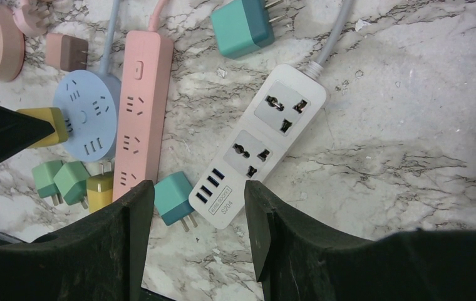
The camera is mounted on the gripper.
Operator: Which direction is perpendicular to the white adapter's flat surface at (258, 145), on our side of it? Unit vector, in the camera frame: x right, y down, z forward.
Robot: x=-0.35, y=0.15, z=-0.93
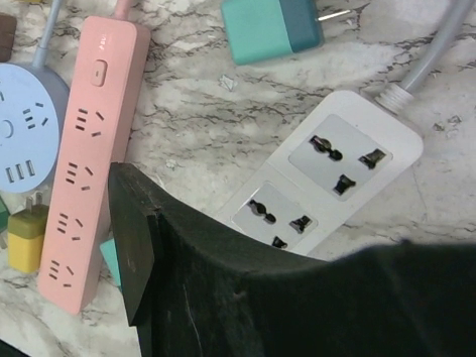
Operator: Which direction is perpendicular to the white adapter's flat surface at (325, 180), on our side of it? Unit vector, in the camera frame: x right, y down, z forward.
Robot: x=-0.25, y=0.22, z=-0.94
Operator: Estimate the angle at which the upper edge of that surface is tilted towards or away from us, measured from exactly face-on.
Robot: towards by 13°
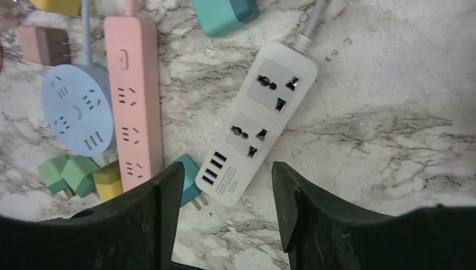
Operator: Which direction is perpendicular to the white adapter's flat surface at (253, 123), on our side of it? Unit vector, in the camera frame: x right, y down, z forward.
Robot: x=-0.34, y=0.30, z=-0.89
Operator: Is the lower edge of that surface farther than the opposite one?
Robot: yes
